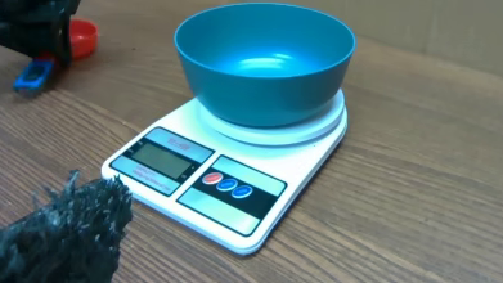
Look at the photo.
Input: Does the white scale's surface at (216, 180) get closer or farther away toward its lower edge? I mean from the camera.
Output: Closer
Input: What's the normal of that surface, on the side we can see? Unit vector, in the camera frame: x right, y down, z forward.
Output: (-0.06, -0.74, -0.68)
